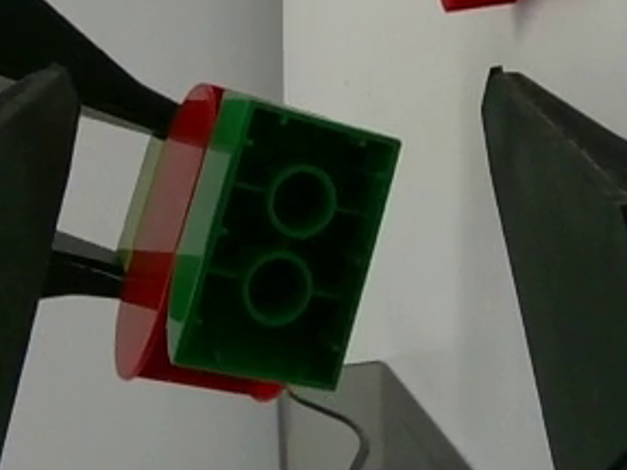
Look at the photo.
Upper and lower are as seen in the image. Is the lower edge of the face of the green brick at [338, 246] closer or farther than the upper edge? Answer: Farther
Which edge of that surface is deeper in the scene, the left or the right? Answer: Right
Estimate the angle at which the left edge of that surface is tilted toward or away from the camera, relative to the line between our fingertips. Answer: Toward by 16 deg
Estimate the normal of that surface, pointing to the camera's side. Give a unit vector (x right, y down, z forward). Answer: [0.28, 0.24, -0.93]
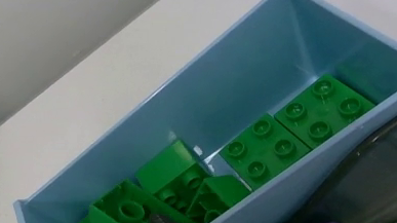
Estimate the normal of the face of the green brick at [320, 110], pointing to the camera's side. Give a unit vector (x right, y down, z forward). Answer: [-0.41, -0.50, -0.76]
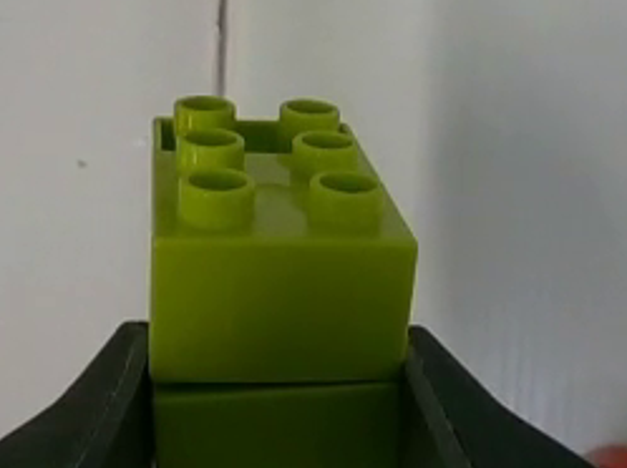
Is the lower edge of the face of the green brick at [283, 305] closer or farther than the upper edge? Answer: Farther
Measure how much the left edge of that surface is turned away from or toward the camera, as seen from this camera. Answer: Toward by 7 deg
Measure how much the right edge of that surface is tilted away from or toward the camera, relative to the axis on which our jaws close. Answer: Away by 6 deg
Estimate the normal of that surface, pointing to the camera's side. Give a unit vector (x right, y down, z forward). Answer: [0.13, 0.40, -0.91]
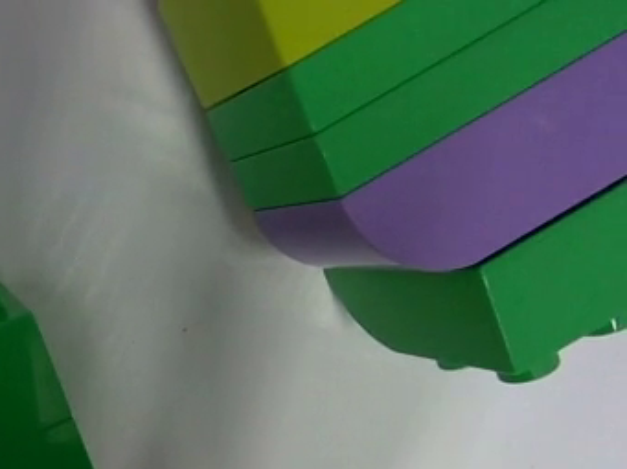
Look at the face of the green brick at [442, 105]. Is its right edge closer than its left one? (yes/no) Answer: No
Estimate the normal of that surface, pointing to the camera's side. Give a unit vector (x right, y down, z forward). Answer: [0.47, 0.01, -0.88]
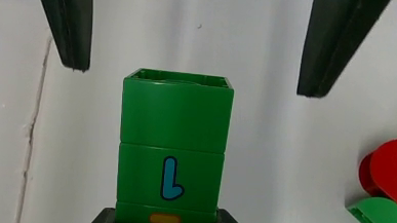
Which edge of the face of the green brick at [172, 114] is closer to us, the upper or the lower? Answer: Upper
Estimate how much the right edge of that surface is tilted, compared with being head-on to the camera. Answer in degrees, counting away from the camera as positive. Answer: -4
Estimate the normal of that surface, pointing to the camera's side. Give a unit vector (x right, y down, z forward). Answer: [0.00, 0.19, -0.98]
